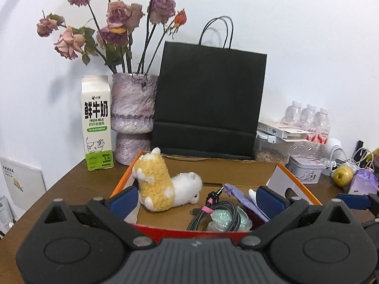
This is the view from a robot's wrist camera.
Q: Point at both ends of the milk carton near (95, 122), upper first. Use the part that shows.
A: (94, 75) and (101, 168)
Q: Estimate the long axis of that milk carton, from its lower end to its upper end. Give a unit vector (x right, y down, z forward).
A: [0.03, -0.95, -0.31]
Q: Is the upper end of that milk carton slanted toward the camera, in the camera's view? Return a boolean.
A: true
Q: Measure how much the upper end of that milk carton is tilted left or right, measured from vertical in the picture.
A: 5° left
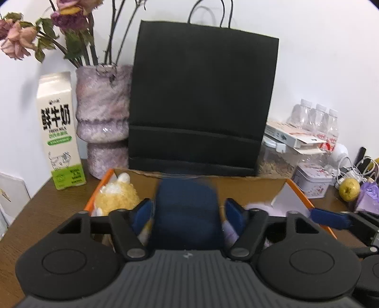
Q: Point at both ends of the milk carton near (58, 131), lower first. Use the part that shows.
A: (71, 187) and (55, 73)
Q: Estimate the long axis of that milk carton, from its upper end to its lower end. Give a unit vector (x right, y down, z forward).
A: [-0.08, 0.91, 0.40]
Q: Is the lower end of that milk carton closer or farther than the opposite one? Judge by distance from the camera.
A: farther
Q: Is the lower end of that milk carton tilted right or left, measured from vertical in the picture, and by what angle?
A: 8° right
